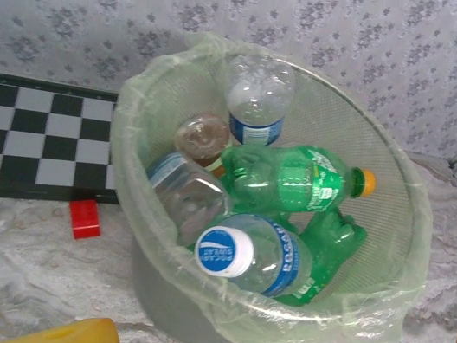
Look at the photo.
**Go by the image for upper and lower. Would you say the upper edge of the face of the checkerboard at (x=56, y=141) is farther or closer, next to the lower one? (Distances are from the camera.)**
Farther

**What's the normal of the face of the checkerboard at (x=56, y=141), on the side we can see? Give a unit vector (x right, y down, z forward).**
[0.28, -0.56, -0.78]

